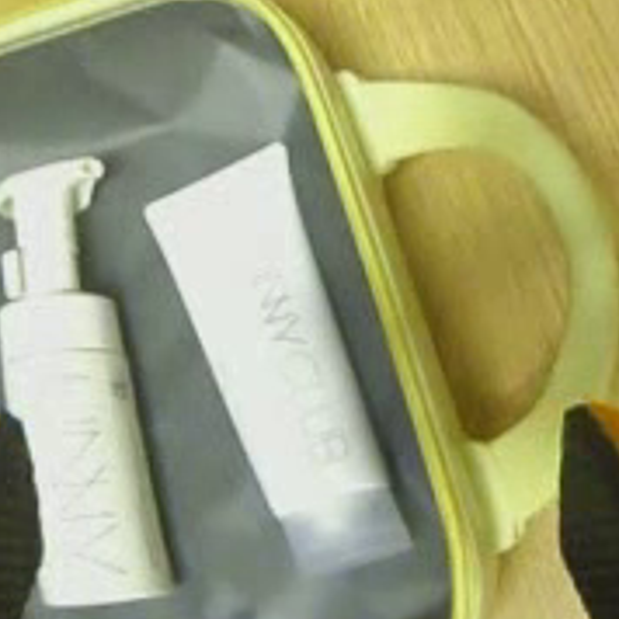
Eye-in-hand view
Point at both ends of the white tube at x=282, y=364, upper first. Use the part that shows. x=209, y=161 and x=358, y=564
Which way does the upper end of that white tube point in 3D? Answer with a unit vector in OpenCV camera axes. x=-0.31, y=-0.94, z=0.17
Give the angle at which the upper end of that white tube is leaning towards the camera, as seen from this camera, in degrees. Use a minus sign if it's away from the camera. -7
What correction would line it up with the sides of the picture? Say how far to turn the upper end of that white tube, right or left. turn it right by 20°
